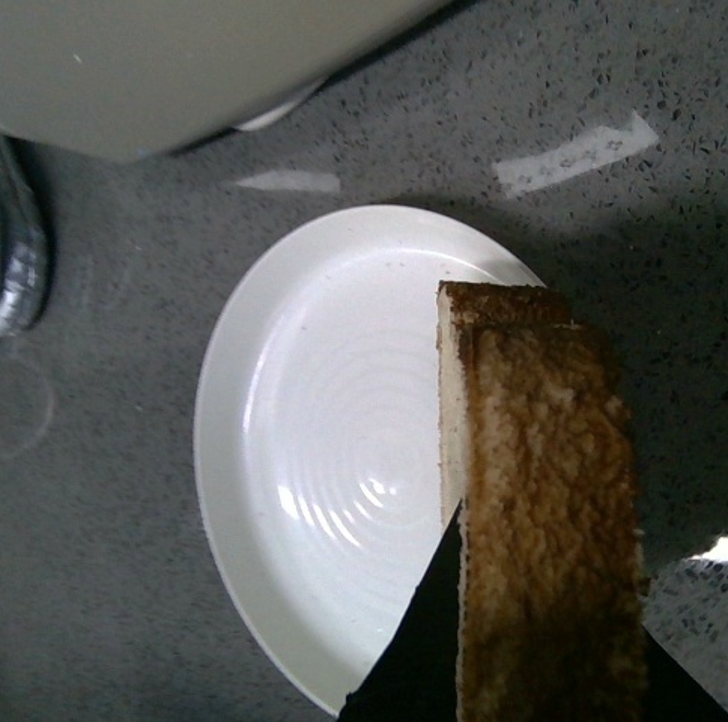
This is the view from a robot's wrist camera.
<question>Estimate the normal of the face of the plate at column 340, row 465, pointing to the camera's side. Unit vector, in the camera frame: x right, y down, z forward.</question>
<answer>(-0.62, 0.03, -0.79)</answer>
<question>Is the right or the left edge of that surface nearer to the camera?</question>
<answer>Right.</answer>
